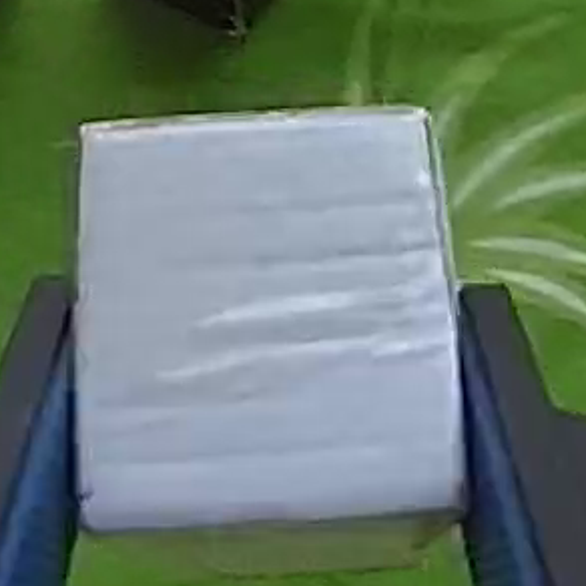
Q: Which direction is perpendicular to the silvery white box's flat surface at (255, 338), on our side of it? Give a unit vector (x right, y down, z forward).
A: [0.00, -0.35, -0.94]
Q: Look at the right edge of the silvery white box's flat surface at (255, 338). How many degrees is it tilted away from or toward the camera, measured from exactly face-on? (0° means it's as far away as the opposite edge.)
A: toward by 2 degrees
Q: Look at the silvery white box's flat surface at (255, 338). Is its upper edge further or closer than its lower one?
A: further
